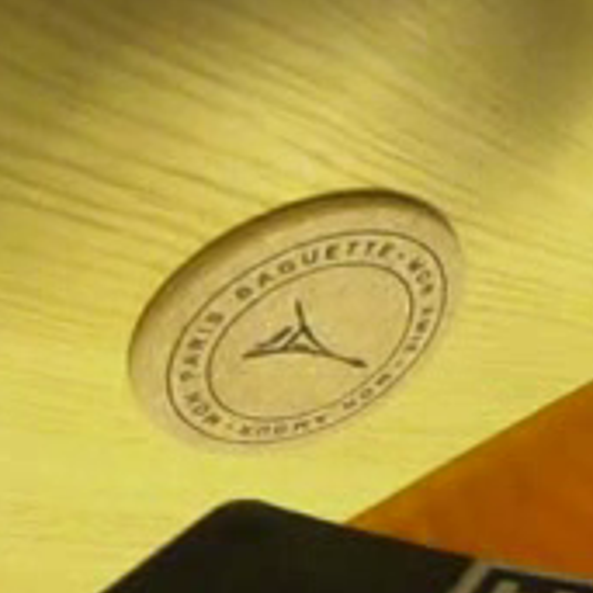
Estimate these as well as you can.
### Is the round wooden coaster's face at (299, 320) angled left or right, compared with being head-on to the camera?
right

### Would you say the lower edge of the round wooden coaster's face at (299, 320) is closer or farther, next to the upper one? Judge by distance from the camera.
farther

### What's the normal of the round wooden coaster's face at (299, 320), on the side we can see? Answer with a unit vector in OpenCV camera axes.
(0.54, 0.64, -0.54)

